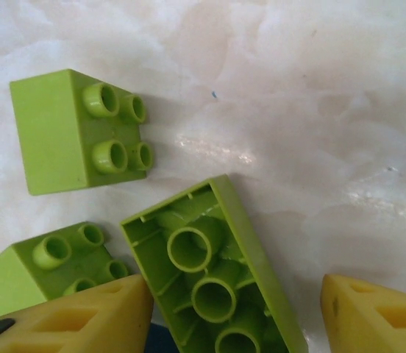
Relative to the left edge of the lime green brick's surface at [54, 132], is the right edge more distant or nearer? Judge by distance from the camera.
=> nearer
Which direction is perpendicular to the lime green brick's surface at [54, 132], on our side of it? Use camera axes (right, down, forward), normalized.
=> [-0.29, 0.07, -0.95]
